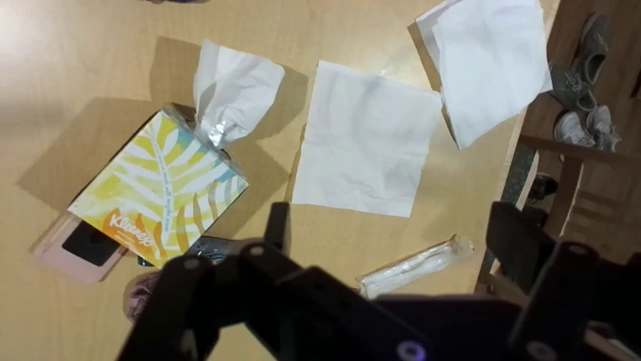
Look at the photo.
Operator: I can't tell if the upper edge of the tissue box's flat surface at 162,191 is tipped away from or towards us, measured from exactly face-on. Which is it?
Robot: towards
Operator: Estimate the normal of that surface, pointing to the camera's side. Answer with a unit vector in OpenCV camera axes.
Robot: x=0.30, y=0.30, z=-0.91
